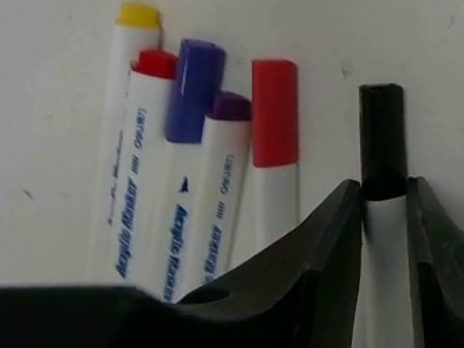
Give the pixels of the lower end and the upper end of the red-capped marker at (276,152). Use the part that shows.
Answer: (276,246) and (276,58)
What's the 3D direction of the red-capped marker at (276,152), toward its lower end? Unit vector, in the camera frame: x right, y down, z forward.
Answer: (0.03, 0.95, 0.31)
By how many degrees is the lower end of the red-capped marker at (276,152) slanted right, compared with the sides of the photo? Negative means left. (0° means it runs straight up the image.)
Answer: 0
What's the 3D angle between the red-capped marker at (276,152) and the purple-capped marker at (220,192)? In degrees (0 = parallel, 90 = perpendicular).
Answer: 11°
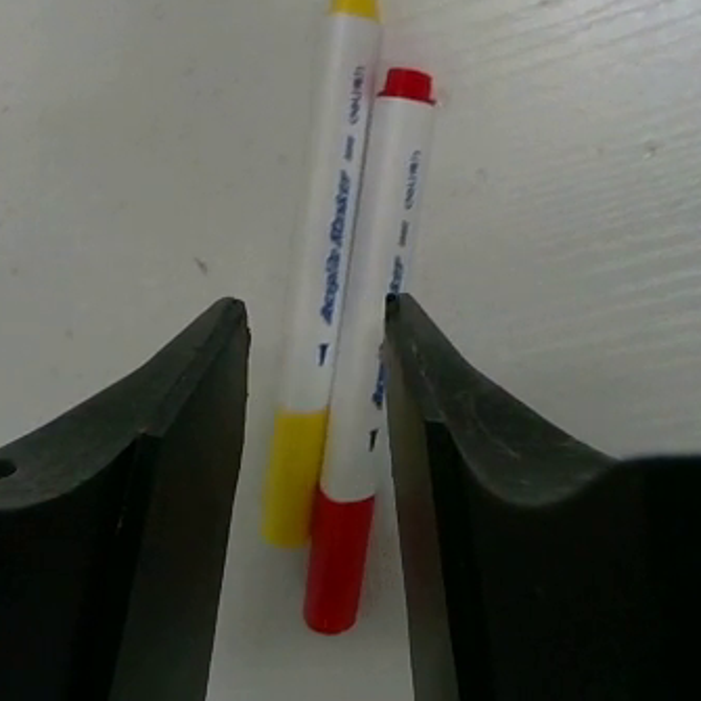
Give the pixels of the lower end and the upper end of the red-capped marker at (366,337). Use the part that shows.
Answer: (320,632) and (407,68)
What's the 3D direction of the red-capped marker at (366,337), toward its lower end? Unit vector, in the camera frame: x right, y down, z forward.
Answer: (-0.15, 0.97, 0.16)
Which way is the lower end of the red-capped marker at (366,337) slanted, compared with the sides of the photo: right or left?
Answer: left
